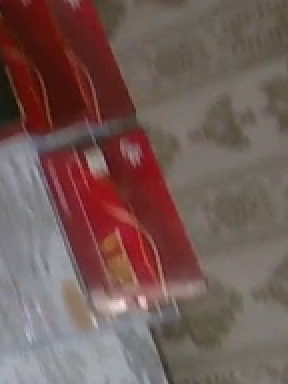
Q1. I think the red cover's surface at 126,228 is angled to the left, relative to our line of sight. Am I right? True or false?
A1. False.

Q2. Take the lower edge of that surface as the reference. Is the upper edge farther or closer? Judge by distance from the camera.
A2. Farther.

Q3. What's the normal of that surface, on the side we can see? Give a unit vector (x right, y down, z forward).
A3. (0.33, -0.22, -0.92)

